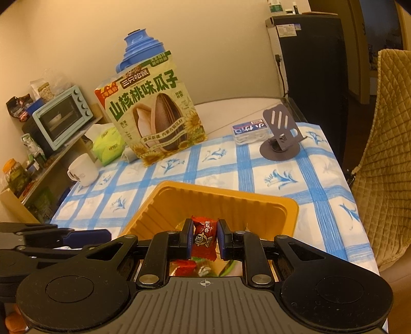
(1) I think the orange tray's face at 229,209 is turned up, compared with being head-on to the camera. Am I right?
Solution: no
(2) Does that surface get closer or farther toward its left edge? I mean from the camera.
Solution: farther
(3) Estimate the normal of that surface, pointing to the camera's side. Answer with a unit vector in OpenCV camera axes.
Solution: (-0.51, 0.43, -0.75)
